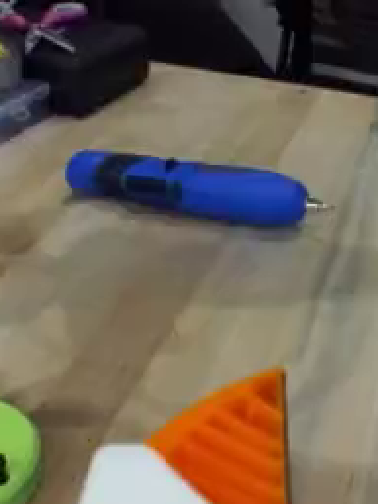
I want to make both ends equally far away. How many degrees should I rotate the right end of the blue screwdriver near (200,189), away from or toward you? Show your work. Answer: Ends: right (325,209); left (67,169)
Axis, left to right (right, down, forward): x=0.95, y=0.15, z=-0.28
Result: turn it away from me by 16 degrees
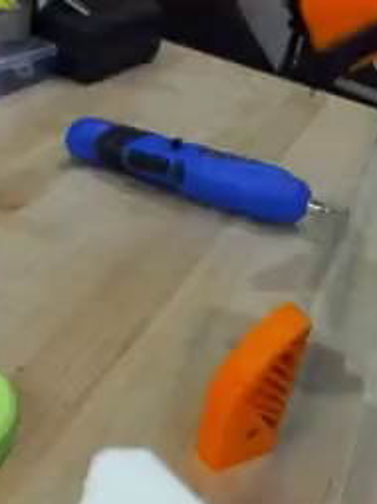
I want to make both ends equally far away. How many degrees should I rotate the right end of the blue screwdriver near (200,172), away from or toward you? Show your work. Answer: Ends: right (324,208); left (67,132)
Axis, left to right (right, down, forward): x=0.93, y=0.27, z=-0.24
Result: turn it away from me by 15 degrees
